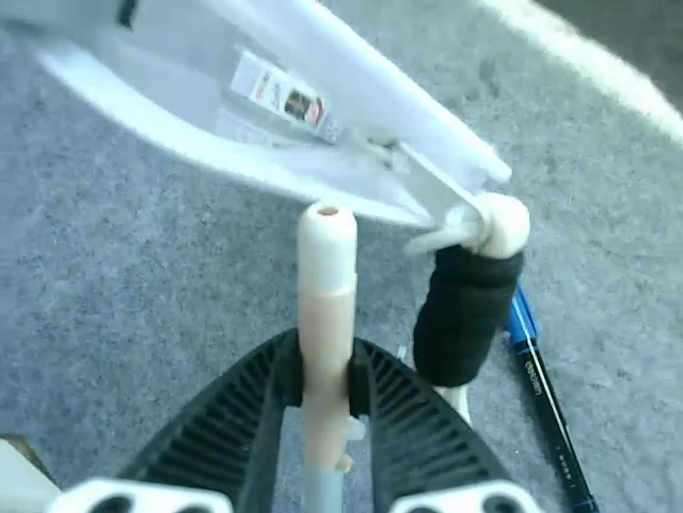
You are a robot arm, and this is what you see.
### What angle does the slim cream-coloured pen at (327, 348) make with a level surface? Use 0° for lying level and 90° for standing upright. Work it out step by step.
Ends: upper (329, 204); lower (324, 512)
Axis, lower to upper (right, down, forward): (0.02, -0.94, -0.35)
Up: (-0.03, -0.45, -0.89)
Result: 47 degrees

